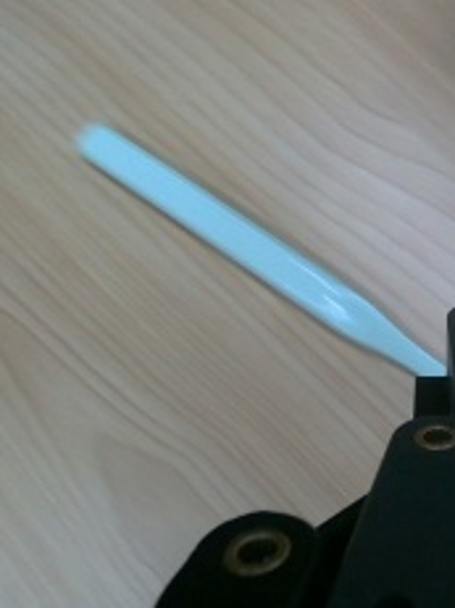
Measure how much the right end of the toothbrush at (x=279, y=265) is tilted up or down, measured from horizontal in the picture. Down by 35°.
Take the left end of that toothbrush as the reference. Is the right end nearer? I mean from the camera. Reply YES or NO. YES
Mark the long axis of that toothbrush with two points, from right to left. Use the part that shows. (x=442, y=377) and (x=82, y=129)
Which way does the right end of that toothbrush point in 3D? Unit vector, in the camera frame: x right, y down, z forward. (0.70, 0.54, -0.46)
